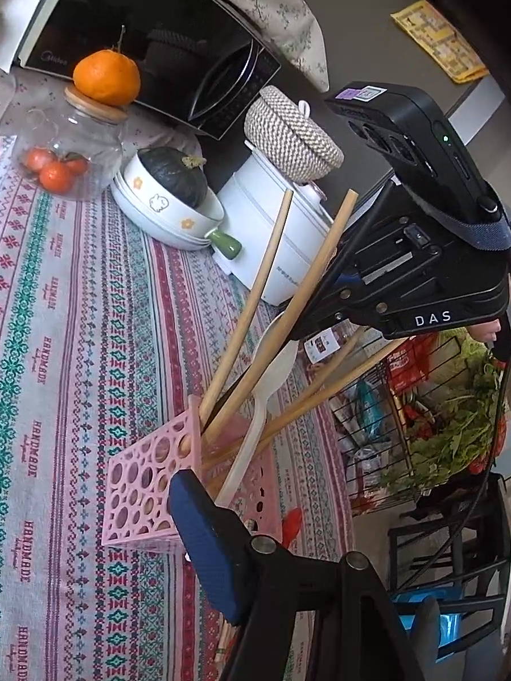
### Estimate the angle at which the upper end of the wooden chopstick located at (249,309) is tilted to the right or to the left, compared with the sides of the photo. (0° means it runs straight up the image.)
22 degrees right.

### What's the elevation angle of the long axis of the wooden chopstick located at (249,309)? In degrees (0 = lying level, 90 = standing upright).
57 degrees.

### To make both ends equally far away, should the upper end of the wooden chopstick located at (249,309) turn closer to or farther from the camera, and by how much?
Turn it 6 degrees farther from the camera.

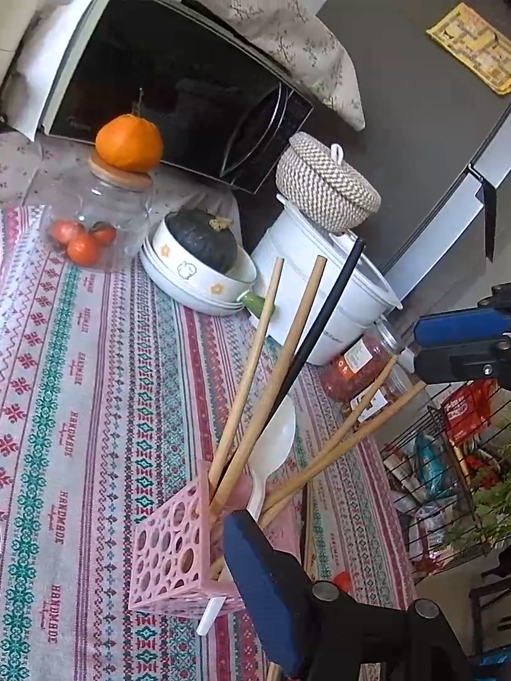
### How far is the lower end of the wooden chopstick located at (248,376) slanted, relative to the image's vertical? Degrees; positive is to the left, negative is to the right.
18

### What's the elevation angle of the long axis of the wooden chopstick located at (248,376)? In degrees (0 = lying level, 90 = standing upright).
57 degrees.

